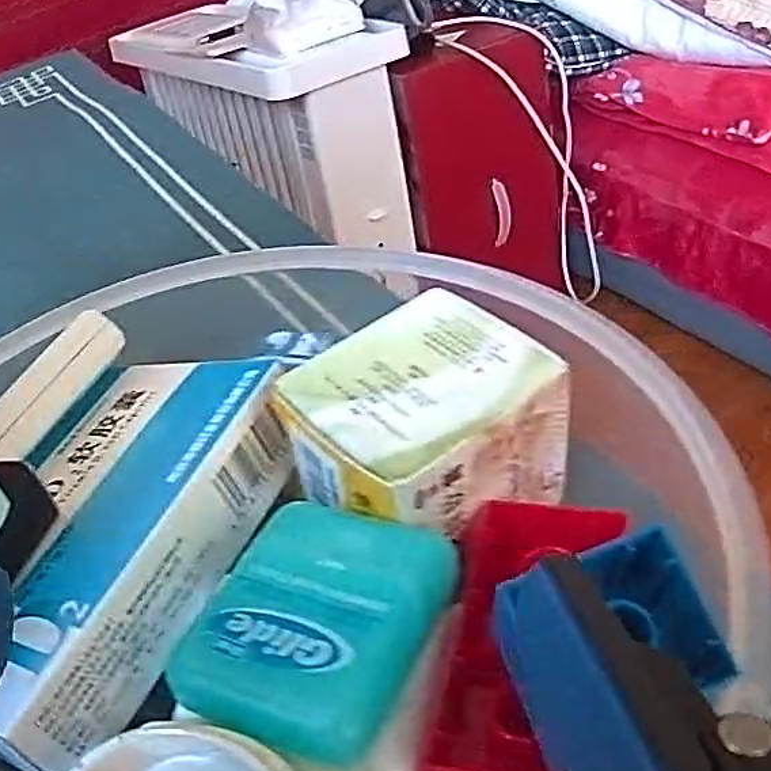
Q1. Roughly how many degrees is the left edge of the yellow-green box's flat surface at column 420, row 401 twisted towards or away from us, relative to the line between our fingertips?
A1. 12° away

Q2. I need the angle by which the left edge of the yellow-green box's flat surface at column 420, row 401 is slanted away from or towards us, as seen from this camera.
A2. 7° away

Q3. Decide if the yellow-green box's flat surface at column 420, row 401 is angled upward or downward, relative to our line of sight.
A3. Up

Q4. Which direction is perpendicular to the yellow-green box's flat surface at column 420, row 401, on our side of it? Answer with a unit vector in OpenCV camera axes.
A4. [-0.11, -0.73, -0.68]

